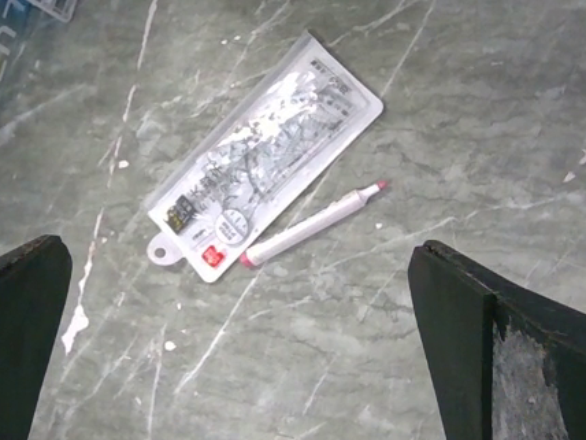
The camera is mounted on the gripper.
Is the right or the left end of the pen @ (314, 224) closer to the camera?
the right end
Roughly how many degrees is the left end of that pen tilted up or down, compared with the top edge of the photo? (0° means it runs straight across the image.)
down by 29°
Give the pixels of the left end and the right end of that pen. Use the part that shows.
(243, 264) and (386, 183)
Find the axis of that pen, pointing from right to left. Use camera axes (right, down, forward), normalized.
(-0.86, 0.48, 0.18)
